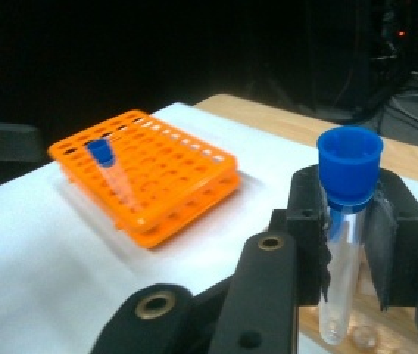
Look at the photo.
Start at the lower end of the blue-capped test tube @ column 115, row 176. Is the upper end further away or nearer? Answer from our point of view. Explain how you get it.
Ends: upper column 94, row 140; lower column 134, row 211
Axis, lower to upper (right, down, forward): x=-0.19, y=-0.71, z=-0.68
Result: Nearer.

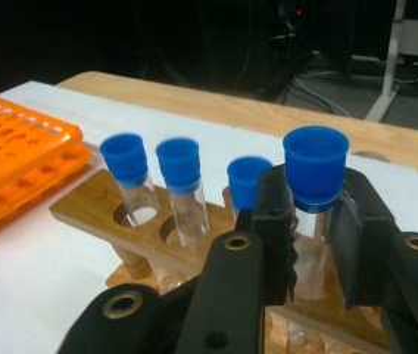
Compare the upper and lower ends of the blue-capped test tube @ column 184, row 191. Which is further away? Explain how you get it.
Ends: upper column 173, row 138; lower column 196, row 243
Axis, lower to upper (right, down, forward): x=-0.13, y=-0.82, z=-0.56
Result: The lower end.

